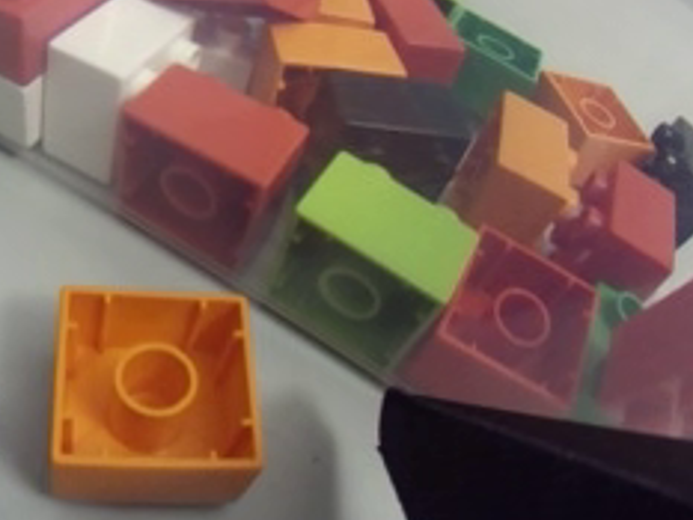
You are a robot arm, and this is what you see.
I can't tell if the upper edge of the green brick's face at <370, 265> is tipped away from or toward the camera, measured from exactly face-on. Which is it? toward the camera
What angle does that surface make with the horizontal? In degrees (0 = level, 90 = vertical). 85°
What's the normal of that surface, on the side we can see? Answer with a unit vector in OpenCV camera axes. [-0.44, 0.64, -0.63]
